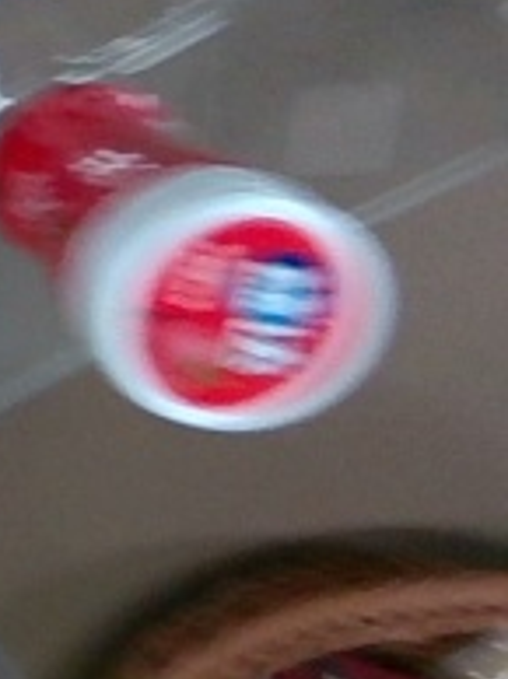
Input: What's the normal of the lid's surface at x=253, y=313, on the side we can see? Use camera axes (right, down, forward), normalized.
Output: (0.44, 0.45, -0.78)
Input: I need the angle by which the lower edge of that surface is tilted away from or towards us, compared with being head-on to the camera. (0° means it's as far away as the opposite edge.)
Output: 29 deg away from us
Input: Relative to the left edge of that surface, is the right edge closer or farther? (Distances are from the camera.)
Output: farther
